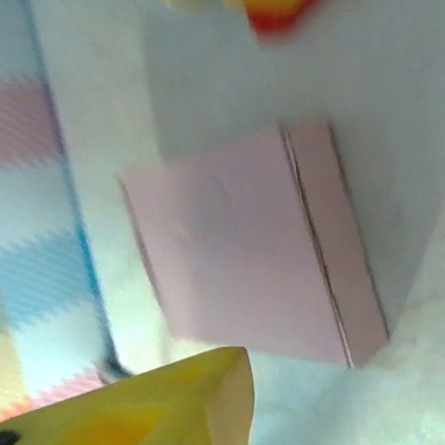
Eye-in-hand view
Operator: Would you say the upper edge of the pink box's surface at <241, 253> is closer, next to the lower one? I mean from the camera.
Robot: Yes.
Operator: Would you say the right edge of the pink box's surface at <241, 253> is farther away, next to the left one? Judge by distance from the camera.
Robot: No.
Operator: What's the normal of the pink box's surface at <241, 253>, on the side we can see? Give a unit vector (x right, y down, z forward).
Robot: x=-0.82, y=0.26, z=-0.51
